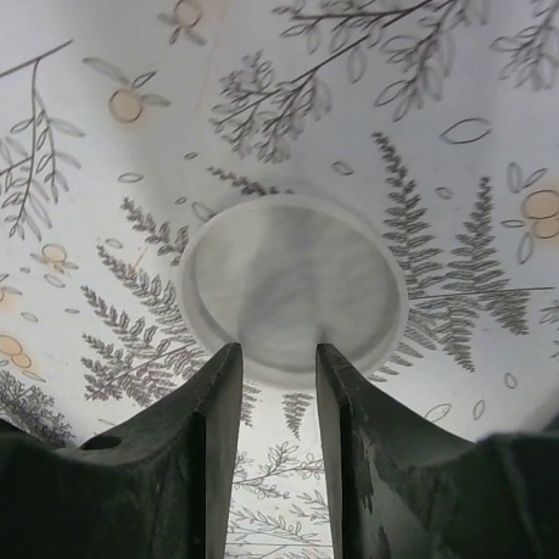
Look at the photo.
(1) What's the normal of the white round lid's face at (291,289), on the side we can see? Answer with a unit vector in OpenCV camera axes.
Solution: x=-0.18, y=0.51, z=-0.84
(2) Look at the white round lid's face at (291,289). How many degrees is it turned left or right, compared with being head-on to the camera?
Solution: 11° left
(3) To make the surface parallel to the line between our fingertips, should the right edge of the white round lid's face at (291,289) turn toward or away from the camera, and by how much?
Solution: turn it 10° away from the camera
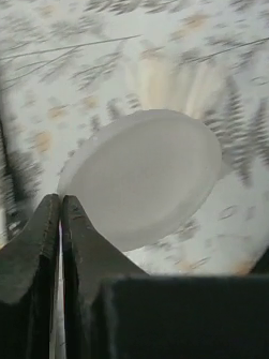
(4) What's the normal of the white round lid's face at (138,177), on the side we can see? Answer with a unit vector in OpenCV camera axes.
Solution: x=0.39, y=0.59, z=-0.71
